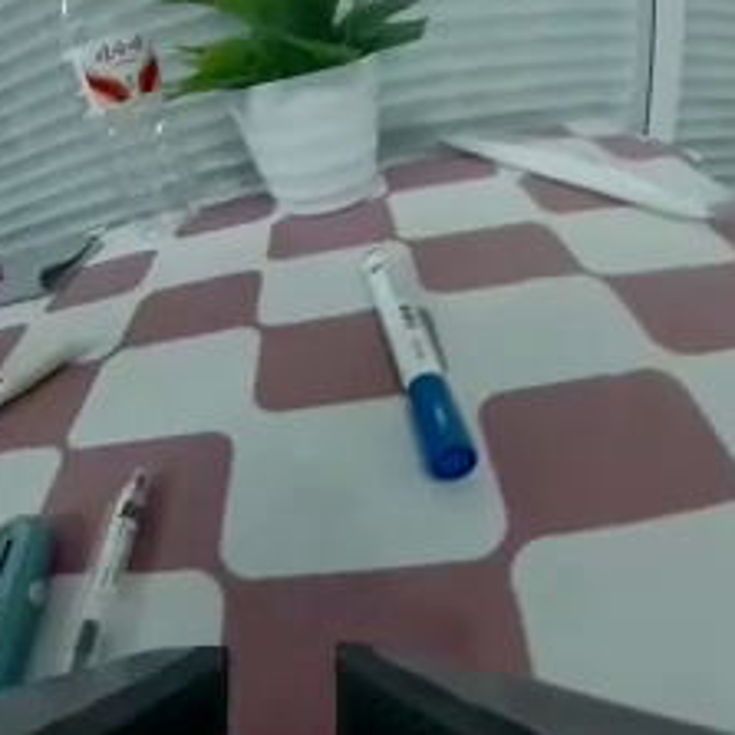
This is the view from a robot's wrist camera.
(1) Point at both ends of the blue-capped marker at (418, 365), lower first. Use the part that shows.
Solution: (460, 479) and (373, 252)
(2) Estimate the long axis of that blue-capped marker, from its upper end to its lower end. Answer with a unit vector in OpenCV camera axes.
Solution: (0.17, 0.63, -0.76)
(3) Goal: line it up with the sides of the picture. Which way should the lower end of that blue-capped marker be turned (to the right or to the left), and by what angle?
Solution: Turn it left by 21°.
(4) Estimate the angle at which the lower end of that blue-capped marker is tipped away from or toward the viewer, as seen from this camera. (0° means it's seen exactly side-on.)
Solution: Toward by 52°.
